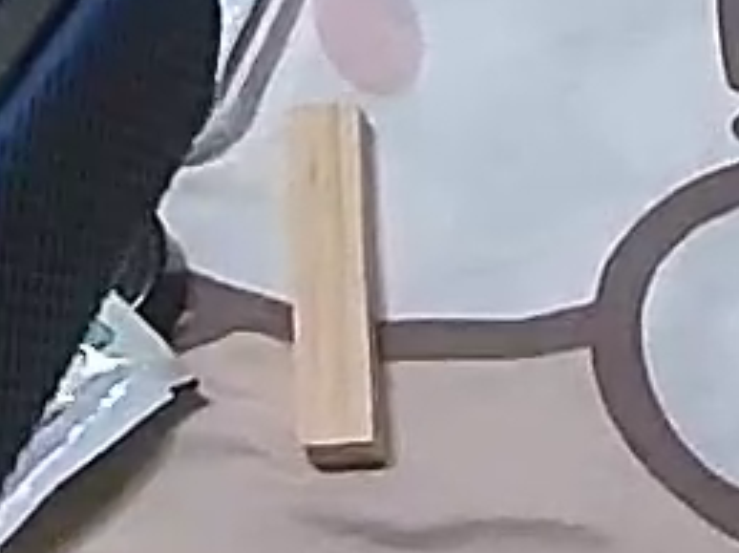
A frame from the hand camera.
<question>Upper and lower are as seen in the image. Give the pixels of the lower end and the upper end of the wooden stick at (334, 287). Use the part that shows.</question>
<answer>(347, 471) and (326, 101)</answer>
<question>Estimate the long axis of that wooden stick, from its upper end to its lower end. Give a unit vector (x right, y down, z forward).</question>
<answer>x=0.03, y=0.85, z=-0.53</answer>
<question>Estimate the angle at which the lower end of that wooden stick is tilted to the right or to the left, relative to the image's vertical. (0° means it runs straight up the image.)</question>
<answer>3 degrees right</answer>
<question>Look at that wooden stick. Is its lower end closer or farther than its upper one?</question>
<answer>Closer</answer>
